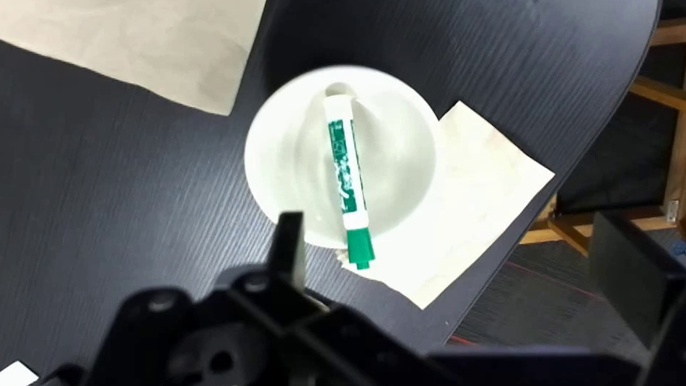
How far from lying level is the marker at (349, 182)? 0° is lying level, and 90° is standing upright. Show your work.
Ends: lower (363, 269); upper (336, 95)
Axis, upper to lower (right, down, forward): x=0.15, y=0.96, z=0.25
Up: x=0.02, y=0.49, z=-0.87
Result: 15 degrees
